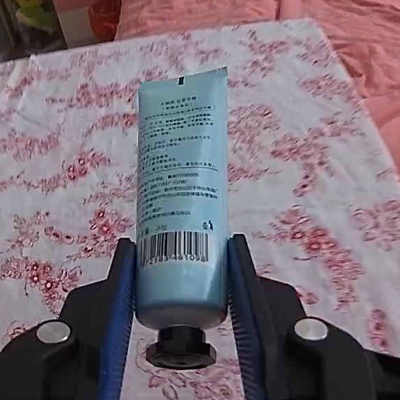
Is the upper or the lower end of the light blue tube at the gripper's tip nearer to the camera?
the lower end
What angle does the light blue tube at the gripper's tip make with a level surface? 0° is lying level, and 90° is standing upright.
7°
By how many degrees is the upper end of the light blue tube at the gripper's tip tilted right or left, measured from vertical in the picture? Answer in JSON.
{"direction": "right", "degrees": 1}
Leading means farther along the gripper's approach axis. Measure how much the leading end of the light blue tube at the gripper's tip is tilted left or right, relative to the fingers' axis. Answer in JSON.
{"direction": "right", "degrees": 1}
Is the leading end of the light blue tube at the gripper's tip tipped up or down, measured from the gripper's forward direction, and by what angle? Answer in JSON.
{"direction": "up", "degrees": 33}
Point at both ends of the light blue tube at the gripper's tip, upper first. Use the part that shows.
(184, 66) and (181, 330)
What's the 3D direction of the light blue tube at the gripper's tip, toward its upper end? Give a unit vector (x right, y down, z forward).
(-0.01, -0.82, 0.57)
